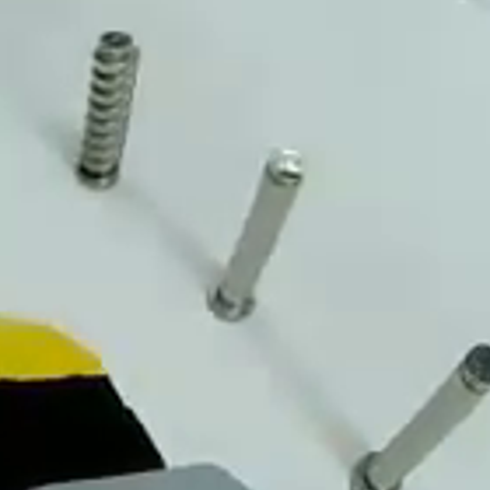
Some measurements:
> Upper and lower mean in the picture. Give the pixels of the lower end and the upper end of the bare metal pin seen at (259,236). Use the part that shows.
(222,318) and (290,151)
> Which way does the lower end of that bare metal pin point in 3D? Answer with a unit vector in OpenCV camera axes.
[-0.26, 0.66, 0.71]
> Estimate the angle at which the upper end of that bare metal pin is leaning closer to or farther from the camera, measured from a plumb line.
0 degrees
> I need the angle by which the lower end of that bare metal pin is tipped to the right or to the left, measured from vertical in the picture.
22 degrees to the left
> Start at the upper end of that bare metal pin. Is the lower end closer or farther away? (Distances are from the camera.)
Farther away
